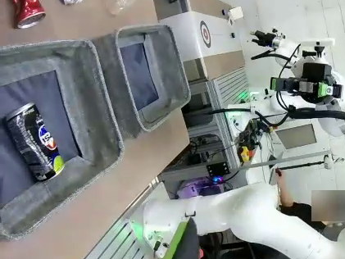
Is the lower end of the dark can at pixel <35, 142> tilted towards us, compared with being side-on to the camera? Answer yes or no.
no
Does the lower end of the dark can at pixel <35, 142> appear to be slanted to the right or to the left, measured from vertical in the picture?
to the right
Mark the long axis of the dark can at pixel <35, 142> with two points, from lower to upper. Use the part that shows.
<53, 177> and <18, 107>
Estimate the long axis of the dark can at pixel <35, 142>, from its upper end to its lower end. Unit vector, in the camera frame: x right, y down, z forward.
x=0.34, y=0.87, z=0.36
